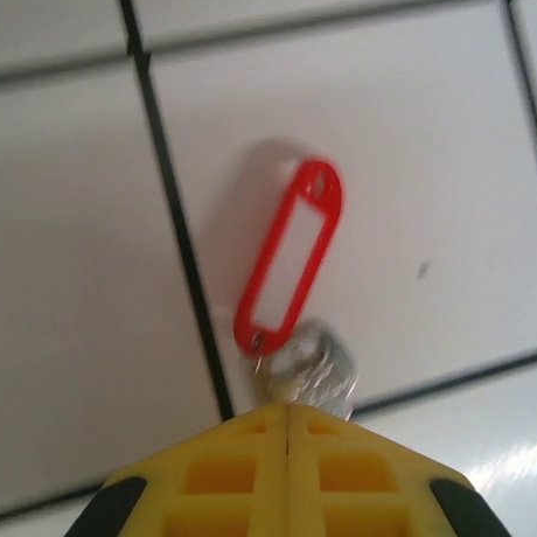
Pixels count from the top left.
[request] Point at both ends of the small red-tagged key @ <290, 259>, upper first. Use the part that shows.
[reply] <330, 161> and <251, 357>
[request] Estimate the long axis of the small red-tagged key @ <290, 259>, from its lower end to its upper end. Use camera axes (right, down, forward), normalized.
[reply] [0.37, -0.93, 0.01]
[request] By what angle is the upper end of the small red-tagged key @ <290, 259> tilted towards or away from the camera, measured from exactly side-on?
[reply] 3° away.
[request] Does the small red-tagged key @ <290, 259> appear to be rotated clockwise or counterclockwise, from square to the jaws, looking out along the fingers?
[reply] Clockwise.
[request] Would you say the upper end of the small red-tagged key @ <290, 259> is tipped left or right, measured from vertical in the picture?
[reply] Right.
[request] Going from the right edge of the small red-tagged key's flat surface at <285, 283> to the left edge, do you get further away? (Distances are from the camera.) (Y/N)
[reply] N
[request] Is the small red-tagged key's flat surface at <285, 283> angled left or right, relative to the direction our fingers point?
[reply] Right.
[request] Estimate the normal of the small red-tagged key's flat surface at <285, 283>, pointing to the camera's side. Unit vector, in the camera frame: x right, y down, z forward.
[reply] [0.10, 0.01, -0.99]
